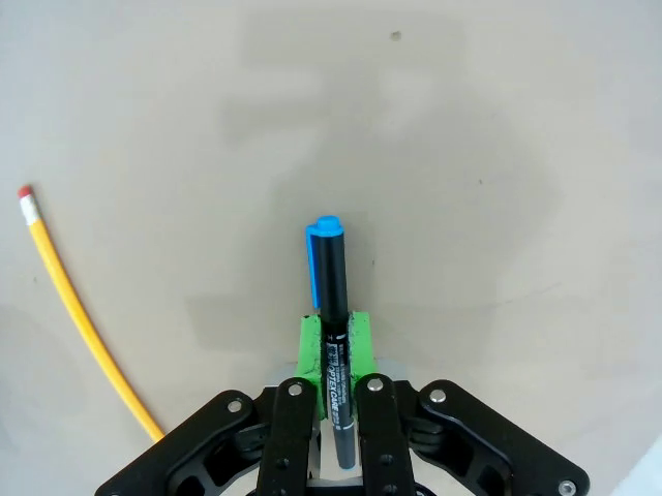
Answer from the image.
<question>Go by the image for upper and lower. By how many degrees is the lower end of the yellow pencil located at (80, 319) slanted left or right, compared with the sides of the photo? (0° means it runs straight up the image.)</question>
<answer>right by 28 deg</answer>
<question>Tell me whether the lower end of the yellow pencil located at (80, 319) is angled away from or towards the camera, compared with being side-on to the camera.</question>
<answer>away from the camera</answer>
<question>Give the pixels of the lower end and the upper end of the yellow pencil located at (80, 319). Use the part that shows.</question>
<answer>(159, 439) and (22, 187)</answer>
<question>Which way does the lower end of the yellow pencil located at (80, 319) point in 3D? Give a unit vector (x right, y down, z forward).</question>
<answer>x=0.26, y=0.90, z=0.35</answer>
